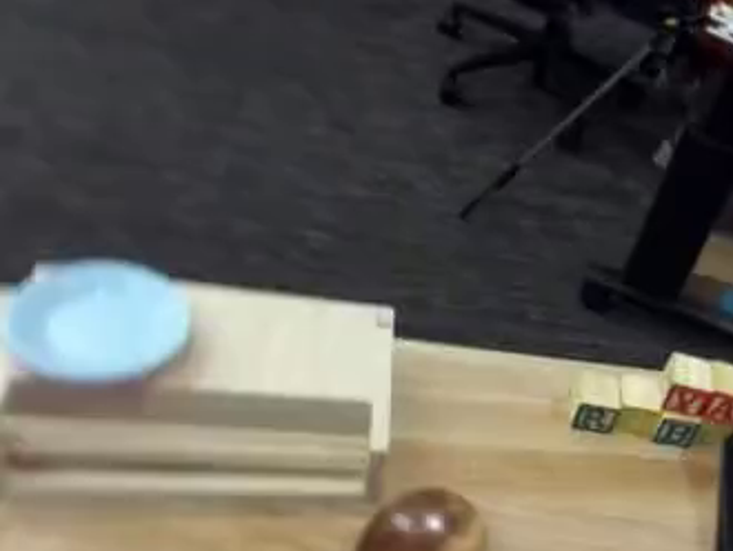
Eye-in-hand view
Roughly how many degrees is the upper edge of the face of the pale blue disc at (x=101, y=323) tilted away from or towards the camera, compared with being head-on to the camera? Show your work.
Normal (right, down, forward): x=0.12, y=-0.69, z=-0.72
Result: 41 degrees away from the camera
